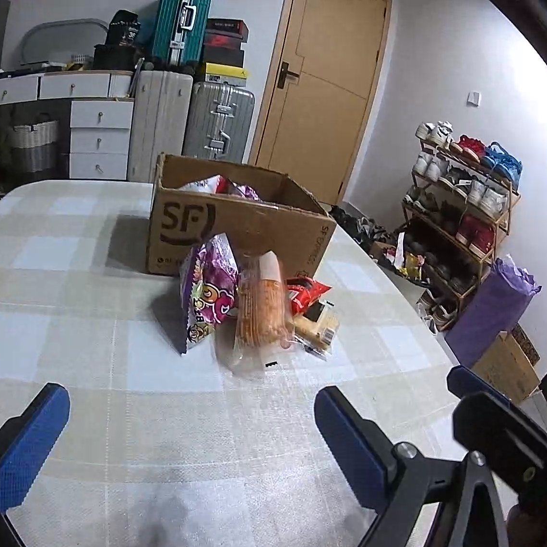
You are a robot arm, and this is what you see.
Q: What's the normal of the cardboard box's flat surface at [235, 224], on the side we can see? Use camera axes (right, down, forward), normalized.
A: [0.28, 0.57, -0.78]
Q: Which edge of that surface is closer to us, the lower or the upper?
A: Upper
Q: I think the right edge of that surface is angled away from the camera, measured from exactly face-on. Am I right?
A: Yes
